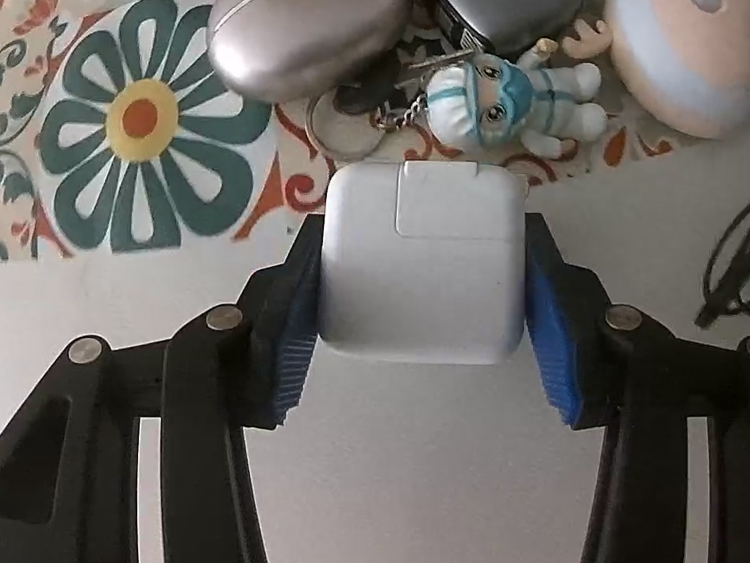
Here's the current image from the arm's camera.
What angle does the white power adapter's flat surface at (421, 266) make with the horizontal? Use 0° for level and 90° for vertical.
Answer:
5°
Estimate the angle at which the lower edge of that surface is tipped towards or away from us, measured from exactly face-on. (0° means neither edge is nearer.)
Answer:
2° towards us
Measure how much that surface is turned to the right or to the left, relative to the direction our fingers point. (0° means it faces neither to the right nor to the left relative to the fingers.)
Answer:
2° to the left
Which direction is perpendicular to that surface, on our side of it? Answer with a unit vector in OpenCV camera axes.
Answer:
[-0.11, -0.01, -0.99]
